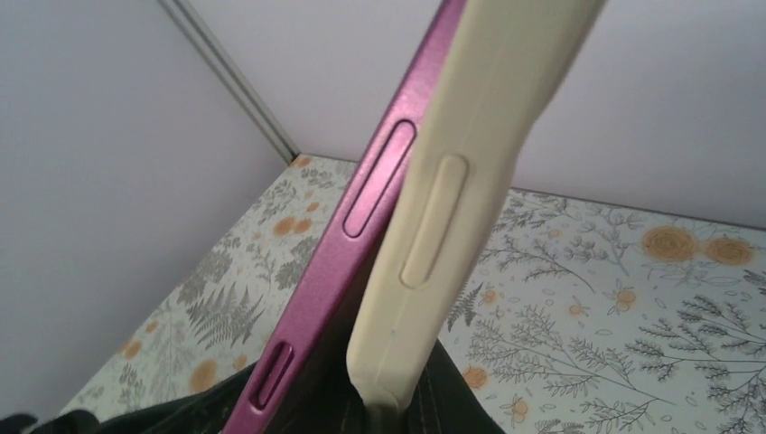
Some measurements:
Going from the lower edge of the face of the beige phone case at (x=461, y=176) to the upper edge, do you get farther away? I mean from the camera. No.
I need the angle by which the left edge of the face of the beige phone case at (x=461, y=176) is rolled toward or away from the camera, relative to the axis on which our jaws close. 11 deg away from the camera.
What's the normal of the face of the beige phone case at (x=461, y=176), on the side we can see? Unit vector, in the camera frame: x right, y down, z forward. [-0.21, 0.35, -0.91]
